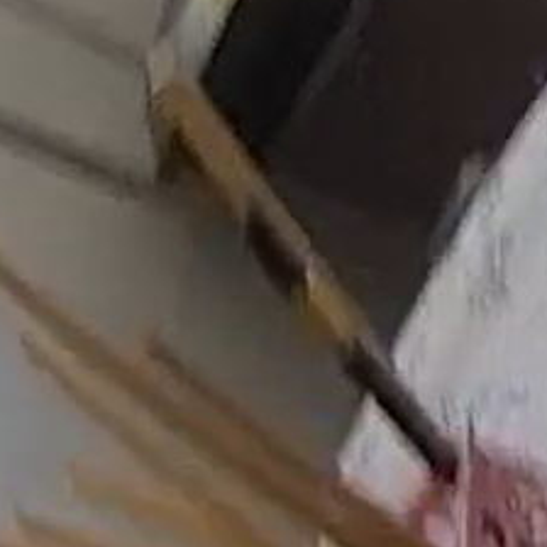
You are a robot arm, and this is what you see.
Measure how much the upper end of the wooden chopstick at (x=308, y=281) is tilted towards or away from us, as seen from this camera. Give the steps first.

Ends: upper (x=169, y=78); lower (x=459, y=478)
Axis, lower to upper (right, down, forward): (-0.60, -0.73, -0.33)
Result: Towards us by 21°.

